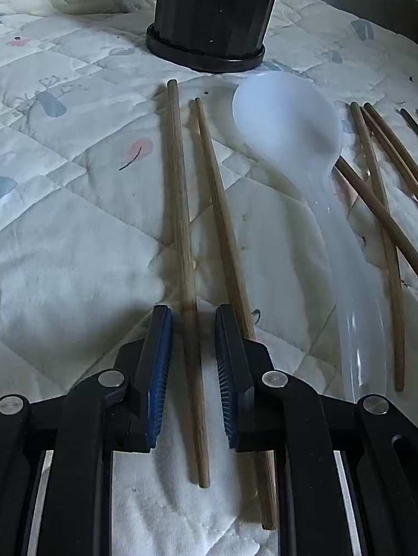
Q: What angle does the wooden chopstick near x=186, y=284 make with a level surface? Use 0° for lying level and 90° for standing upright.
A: 0°.
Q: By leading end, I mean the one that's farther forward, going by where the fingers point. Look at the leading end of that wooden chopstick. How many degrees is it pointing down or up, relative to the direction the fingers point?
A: Up by 39°.
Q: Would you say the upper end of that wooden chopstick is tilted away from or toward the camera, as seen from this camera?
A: Away.
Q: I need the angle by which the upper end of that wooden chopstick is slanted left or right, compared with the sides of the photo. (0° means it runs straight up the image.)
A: Left by 5°.
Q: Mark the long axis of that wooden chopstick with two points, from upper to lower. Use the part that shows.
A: x=171, y=79 and x=205, y=487
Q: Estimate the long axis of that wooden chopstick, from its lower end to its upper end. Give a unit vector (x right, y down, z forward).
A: (-0.11, -0.88, 0.46)
